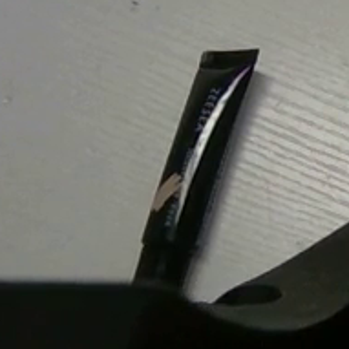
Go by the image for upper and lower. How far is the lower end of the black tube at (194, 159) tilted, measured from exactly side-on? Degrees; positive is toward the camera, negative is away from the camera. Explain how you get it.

Ends: lower (157, 284); upper (231, 42)
Axis, upper to lower (right, down, forward): [-0.25, 0.95, -0.19]
Result: 13

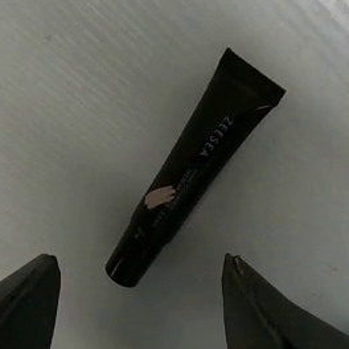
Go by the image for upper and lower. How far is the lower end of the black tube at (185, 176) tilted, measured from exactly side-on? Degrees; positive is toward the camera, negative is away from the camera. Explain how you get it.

Ends: lower (114, 281); upper (258, 68)
Axis, upper to lower (right, down, forward): [-0.52, 0.79, 0.32]
Result: -19

